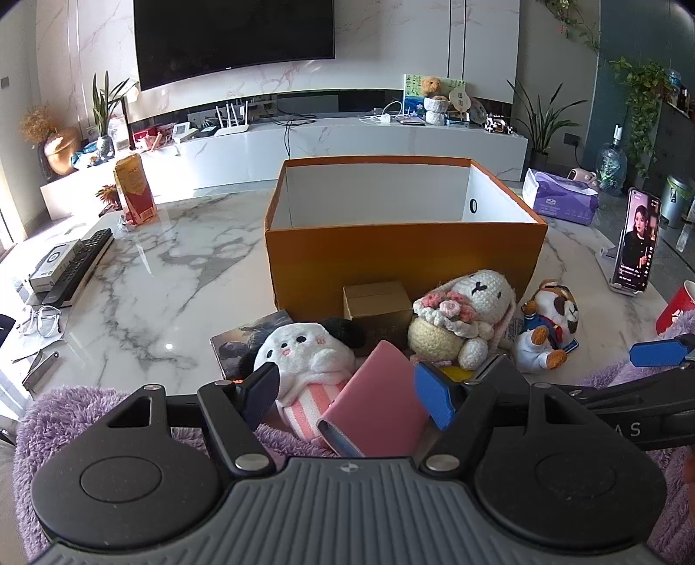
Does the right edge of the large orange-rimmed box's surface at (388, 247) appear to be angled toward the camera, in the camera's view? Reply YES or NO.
NO
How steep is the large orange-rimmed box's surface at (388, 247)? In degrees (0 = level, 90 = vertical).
89 deg
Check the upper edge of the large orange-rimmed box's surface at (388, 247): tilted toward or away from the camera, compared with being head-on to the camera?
toward
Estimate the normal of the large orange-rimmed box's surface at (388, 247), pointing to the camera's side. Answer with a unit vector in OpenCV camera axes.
(0.08, 0.61, -0.79)
